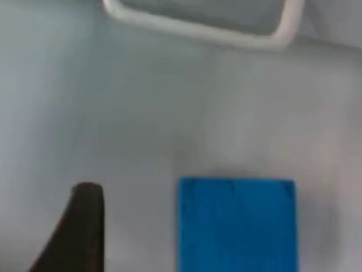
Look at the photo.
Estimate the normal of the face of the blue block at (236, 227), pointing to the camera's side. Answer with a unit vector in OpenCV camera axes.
(0.04, -0.22, -0.98)
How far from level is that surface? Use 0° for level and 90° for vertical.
3°
